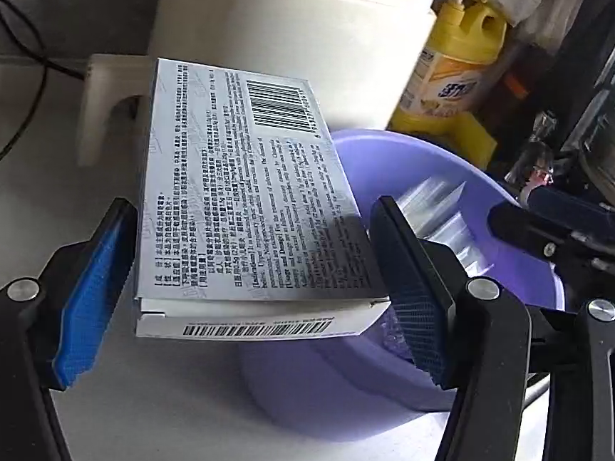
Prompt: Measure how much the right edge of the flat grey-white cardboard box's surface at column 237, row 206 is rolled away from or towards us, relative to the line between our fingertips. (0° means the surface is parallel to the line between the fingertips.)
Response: 11° away

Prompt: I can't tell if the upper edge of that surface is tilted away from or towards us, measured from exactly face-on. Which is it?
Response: away

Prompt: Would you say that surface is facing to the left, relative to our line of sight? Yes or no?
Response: no

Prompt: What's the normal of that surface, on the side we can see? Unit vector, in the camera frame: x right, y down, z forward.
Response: (0.29, -0.60, -0.75)

